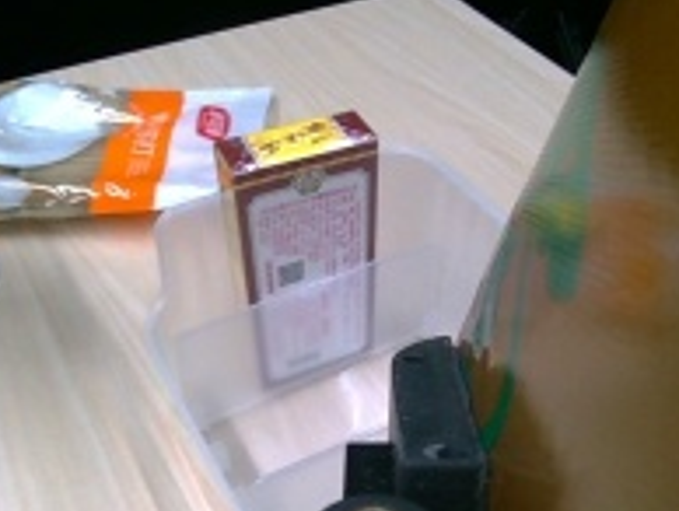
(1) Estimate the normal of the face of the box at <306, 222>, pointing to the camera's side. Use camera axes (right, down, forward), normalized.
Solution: [0.42, 0.60, -0.67]
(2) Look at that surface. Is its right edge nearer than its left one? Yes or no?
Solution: no
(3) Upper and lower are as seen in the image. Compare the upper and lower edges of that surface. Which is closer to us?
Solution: upper
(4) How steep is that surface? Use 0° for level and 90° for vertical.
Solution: 89°
